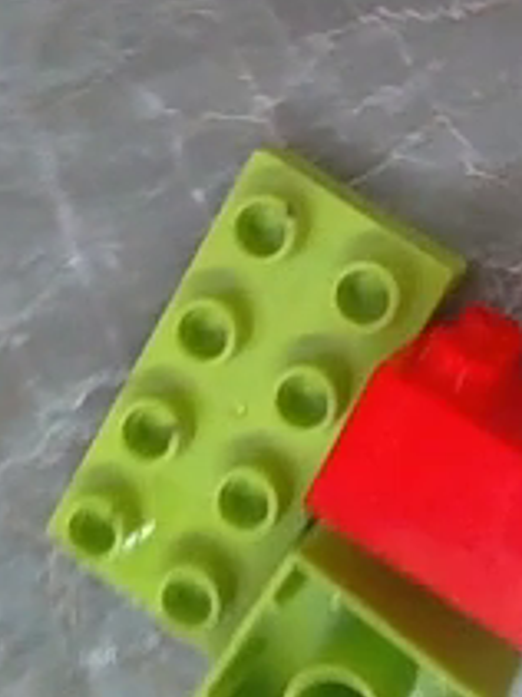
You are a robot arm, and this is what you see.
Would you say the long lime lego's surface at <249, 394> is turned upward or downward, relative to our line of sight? Down.
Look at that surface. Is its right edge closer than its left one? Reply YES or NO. YES
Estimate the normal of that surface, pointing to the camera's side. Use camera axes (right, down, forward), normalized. [-0.40, 0.17, -0.90]
